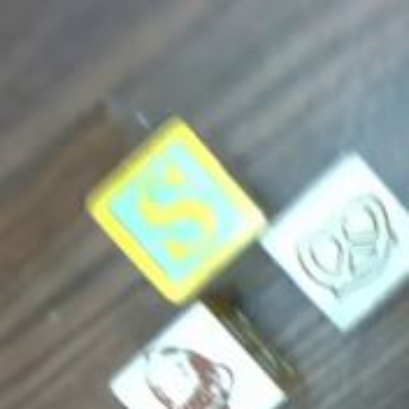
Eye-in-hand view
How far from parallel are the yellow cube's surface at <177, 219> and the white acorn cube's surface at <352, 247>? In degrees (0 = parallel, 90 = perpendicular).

1°

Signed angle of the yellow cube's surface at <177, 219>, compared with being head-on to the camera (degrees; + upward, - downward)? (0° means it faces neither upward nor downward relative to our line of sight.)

6

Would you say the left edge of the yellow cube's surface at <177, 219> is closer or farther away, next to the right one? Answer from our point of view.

farther away

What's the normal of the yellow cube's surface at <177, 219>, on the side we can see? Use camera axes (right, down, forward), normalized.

[-0.28, -0.12, -0.95]

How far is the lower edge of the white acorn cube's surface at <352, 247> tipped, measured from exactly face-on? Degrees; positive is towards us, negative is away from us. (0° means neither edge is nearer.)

4

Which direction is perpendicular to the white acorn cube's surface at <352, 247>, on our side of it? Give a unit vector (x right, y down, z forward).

[-0.29, -0.11, -0.95]

